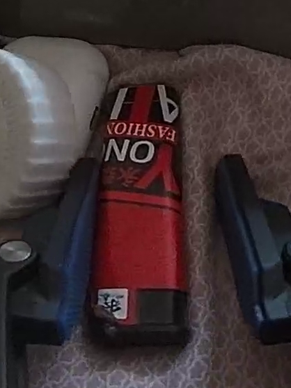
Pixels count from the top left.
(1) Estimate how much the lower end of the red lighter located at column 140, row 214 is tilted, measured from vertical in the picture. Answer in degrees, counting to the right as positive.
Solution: -2
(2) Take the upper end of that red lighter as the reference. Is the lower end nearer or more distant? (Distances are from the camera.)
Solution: Nearer.
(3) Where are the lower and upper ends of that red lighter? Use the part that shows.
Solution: column 135, row 343 and column 146, row 83
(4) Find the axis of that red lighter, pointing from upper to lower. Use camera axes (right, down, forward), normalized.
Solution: [-0.03, 0.91, -0.42]
